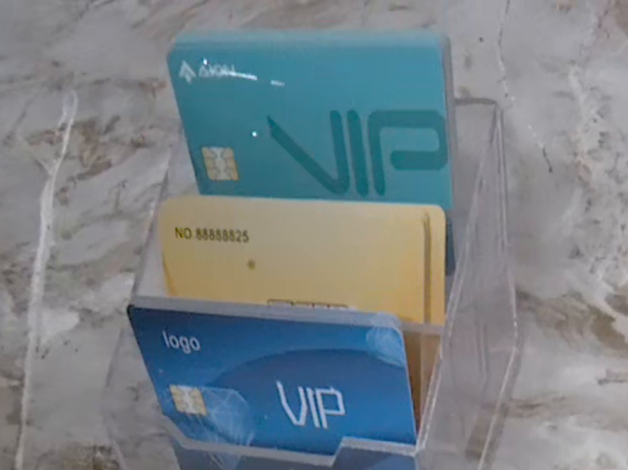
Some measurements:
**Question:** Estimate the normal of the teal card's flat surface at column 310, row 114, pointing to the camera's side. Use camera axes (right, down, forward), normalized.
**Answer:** x=-0.46, y=0.10, z=-0.88

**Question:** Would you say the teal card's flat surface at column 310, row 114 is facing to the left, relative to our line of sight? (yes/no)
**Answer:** yes

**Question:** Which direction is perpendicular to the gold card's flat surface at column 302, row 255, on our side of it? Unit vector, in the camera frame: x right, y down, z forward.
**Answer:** x=-0.47, y=-0.13, z=-0.88

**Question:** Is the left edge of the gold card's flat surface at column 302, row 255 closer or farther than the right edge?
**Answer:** farther

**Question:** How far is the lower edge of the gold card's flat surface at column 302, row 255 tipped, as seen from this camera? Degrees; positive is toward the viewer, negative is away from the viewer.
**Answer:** 7

